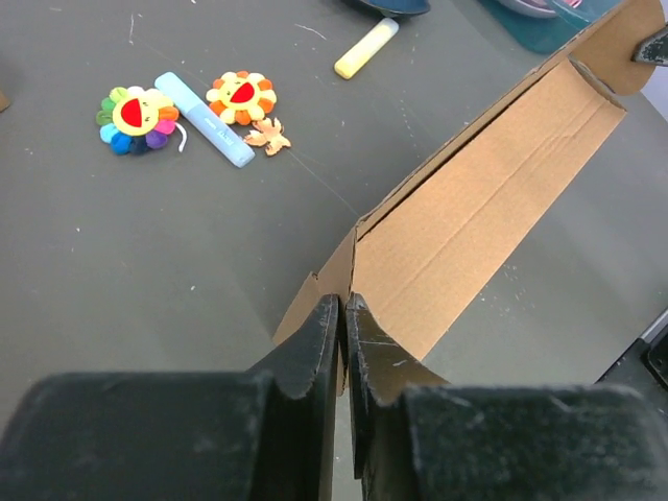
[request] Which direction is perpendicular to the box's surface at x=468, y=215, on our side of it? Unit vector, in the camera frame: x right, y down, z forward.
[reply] [0.25, -0.31, -0.91]
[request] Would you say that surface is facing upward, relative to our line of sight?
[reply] Yes.
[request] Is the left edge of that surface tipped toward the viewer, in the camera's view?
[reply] Yes.
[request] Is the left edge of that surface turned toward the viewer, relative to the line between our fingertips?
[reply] Yes.
